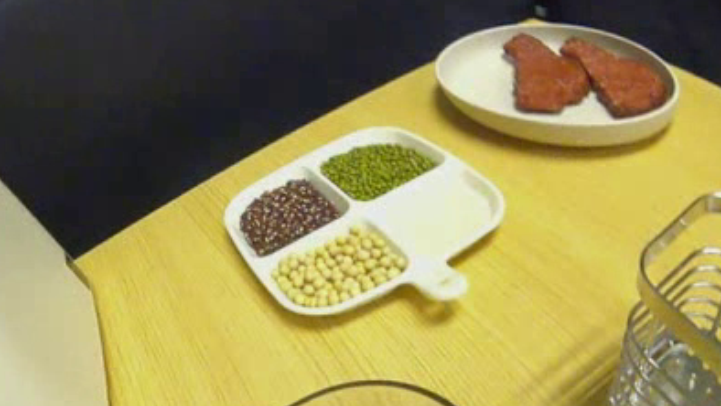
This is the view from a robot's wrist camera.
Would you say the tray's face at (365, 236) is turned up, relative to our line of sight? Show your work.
Normal (right, down, forward): [-0.31, -0.76, -0.57]
Result: yes
